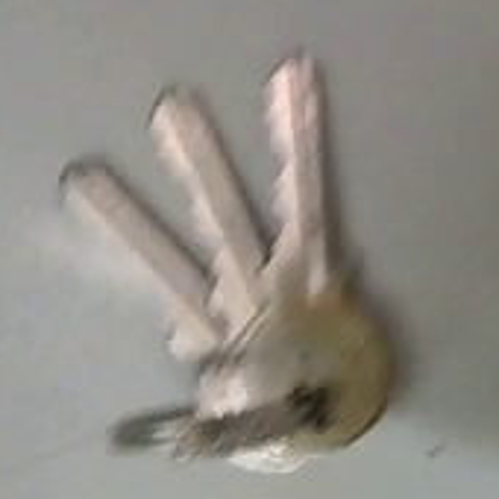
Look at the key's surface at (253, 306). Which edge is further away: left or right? Left
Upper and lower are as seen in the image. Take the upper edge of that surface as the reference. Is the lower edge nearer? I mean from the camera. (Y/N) N
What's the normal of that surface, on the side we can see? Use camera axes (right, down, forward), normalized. [-0.40, 0.29, -0.87]
